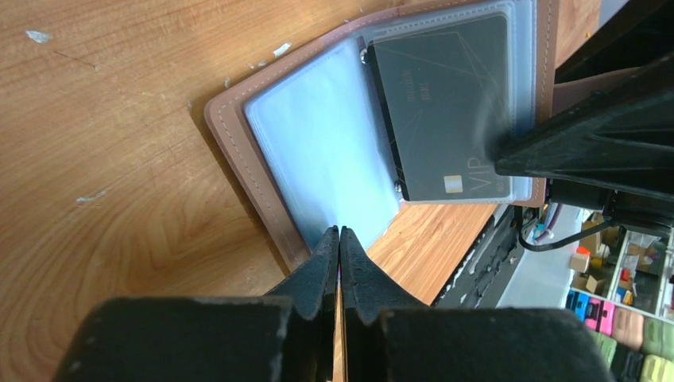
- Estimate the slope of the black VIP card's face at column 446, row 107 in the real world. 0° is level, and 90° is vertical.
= 70°.
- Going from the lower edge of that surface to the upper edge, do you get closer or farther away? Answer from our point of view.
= Closer.
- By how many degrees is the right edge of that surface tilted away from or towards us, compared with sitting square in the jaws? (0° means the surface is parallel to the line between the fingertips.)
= Towards by 20°.
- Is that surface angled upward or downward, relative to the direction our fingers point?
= Up.
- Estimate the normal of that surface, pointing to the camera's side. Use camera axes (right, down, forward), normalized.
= x=-0.35, y=0.60, z=-0.71
